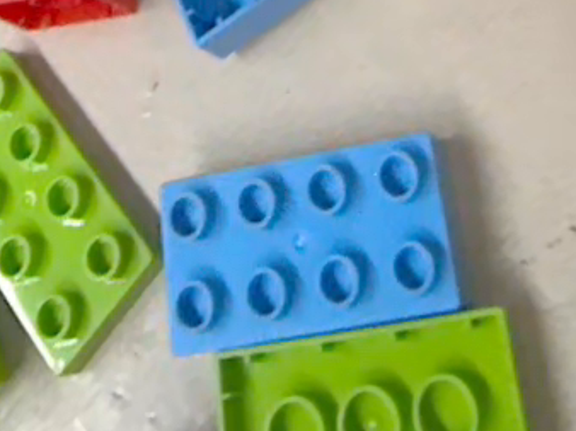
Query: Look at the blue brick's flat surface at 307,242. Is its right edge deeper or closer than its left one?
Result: Closer.
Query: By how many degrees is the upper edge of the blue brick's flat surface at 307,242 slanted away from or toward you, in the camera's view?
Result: Away by 4 degrees.
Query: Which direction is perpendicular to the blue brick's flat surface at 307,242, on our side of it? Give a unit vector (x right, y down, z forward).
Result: (-0.28, -0.09, -0.96)
